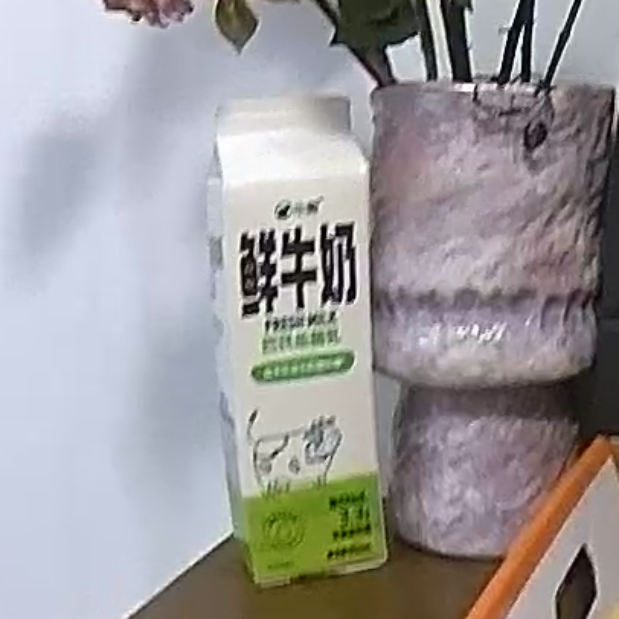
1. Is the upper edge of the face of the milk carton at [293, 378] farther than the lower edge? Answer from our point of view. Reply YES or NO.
NO
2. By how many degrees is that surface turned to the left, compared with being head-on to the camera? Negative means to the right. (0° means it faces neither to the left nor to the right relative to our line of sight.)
-10
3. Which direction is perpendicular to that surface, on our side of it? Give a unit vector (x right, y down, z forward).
(0.19, 0.13, -0.97)
